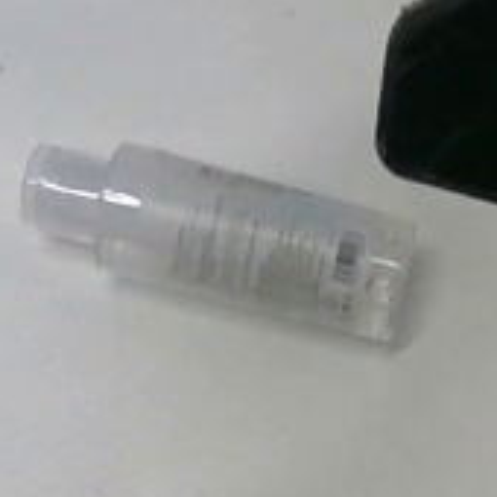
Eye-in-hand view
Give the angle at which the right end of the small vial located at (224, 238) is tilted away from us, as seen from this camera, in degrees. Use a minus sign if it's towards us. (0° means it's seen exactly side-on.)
-12
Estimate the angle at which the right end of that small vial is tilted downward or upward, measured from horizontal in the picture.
Downward by 14 deg
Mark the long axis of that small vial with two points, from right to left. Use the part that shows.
(406, 283) and (21, 189)
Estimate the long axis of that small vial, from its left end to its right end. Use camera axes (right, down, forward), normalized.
[0.96, 0.21, -0.18]
